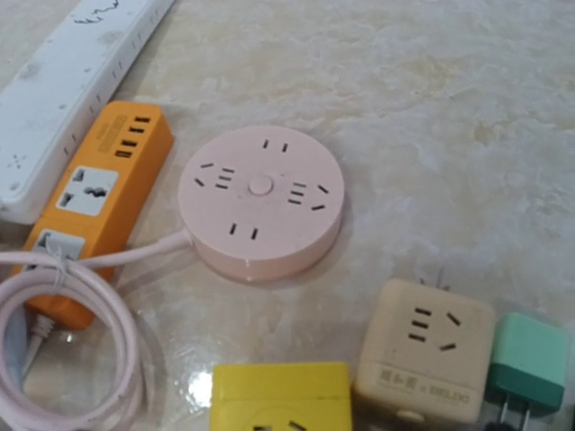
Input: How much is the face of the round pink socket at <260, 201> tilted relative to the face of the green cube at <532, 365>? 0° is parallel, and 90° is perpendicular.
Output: 3°
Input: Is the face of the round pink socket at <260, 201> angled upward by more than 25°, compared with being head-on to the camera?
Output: yes
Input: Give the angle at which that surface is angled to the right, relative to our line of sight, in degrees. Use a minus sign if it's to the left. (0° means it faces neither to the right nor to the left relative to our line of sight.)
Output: -4
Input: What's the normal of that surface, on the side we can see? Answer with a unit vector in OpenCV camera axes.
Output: (-0.01, -0.53, -0.85)
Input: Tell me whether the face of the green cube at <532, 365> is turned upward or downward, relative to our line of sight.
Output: upward
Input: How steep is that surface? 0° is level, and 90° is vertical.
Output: 2°
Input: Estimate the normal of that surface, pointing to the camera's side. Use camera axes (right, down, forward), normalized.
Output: (-0.04, -0.55, -0.83)
